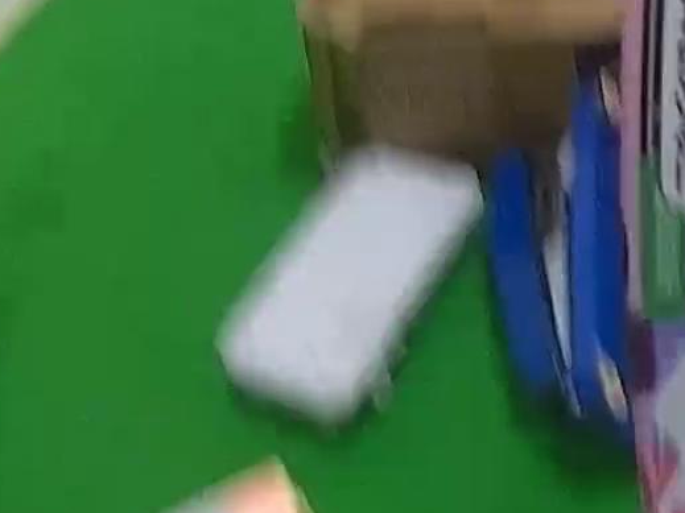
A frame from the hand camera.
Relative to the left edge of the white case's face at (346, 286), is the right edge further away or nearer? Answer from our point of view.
nearer

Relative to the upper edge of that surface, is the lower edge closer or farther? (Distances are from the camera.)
closer

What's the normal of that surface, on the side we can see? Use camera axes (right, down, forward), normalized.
[-0.28, -0.69, -0.67]

